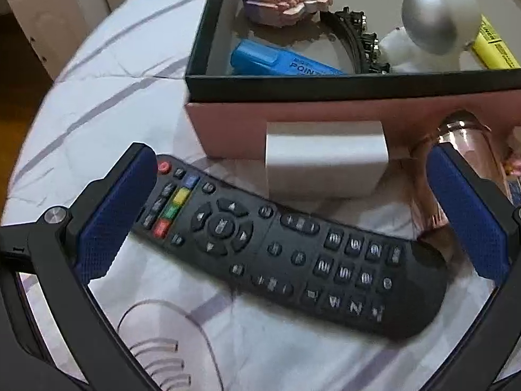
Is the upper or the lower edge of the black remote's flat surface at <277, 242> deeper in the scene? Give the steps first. Normal (right, down, forward): [-0.09, -0.39, -0.91]
Result: The upper edge.
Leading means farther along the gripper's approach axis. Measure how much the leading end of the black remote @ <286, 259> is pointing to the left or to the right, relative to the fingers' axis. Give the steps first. Ends: left <139, 190>; right <443, 297>
Axis, right to left (right, down, forward): [-0.90, -0.35, 0.25]
Fingers: [0.06, -0.65, 0.76]
Result: 69 deg to the left.
